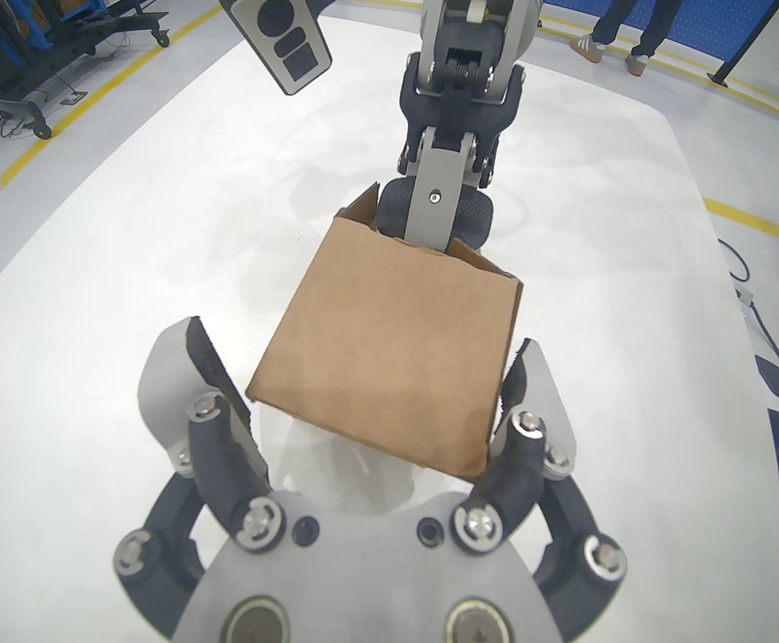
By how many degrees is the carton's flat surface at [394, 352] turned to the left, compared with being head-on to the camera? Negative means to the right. -6
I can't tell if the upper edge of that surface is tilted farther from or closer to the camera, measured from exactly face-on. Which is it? farther
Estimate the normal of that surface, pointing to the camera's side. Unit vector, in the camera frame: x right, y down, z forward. (0.08, -0.39, -0.92)
